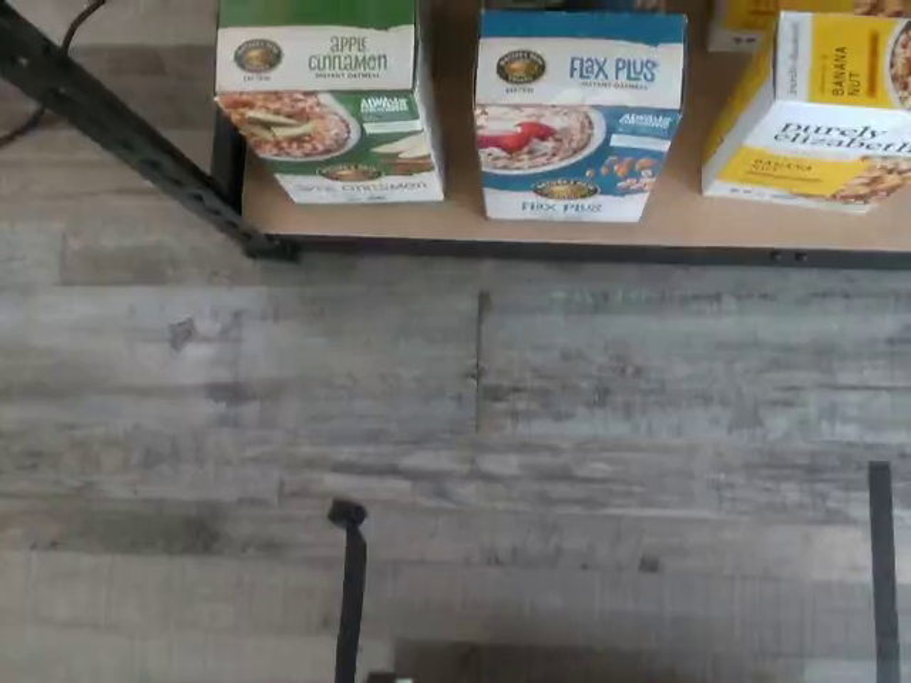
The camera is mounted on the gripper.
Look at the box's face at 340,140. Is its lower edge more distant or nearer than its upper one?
More distant.
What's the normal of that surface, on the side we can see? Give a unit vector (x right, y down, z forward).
x=0.00, y=0.98, z=-0.18
